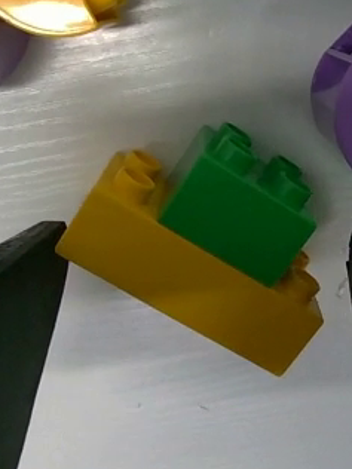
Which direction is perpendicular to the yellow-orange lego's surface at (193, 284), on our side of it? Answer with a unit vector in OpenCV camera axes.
x=-0.06, y=0.39, z=-0.92
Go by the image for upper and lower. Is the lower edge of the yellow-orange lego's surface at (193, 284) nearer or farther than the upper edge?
Farther.
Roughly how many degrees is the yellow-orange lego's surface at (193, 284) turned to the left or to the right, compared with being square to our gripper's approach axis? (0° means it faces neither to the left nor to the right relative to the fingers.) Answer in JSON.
{"direction": "right", "degrees": 2}
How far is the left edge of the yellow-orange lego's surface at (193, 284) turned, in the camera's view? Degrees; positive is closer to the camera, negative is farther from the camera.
-2
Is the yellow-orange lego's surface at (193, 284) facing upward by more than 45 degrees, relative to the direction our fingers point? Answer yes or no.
No.
